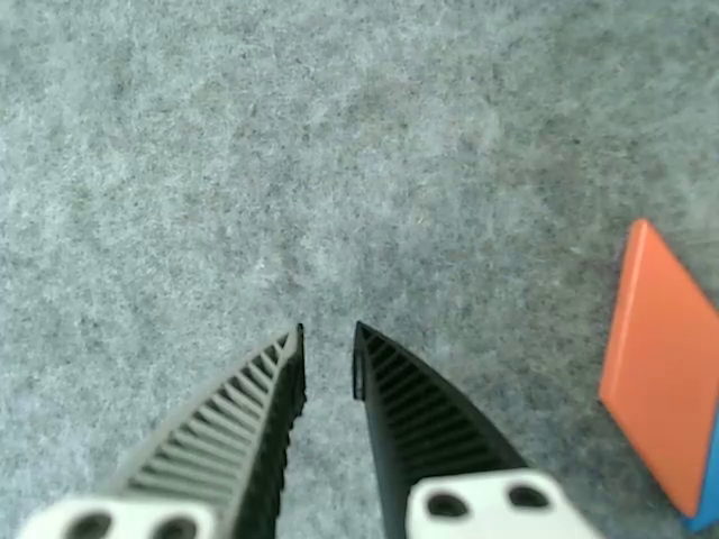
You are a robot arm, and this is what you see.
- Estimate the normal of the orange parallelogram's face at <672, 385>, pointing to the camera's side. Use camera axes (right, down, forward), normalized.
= x=-0.20, y=-0.04, z=-0.98
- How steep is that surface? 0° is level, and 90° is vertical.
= 1°
